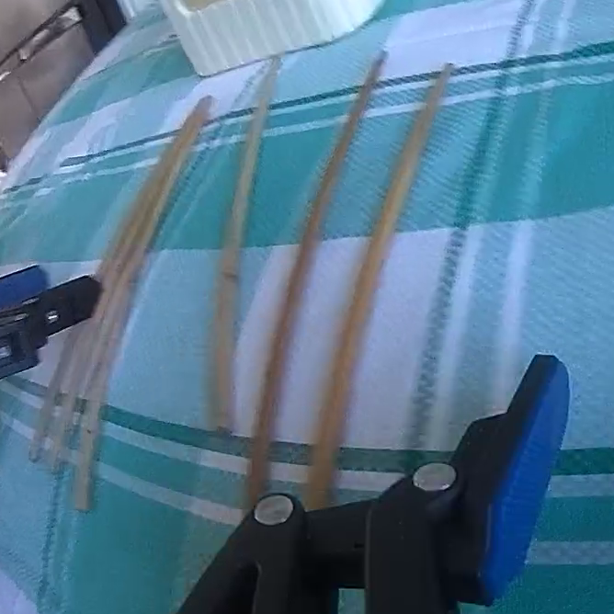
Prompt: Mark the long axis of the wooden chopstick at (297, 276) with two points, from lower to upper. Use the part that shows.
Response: (253, 510) and (382, 52)

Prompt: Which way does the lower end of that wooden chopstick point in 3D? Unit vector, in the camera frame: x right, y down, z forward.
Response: [-0.24, 0.83, -0.50]

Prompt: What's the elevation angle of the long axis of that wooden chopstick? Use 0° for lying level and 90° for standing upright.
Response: 0°

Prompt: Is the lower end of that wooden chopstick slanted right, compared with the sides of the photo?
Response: no

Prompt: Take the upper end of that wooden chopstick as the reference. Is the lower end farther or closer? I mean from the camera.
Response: closer

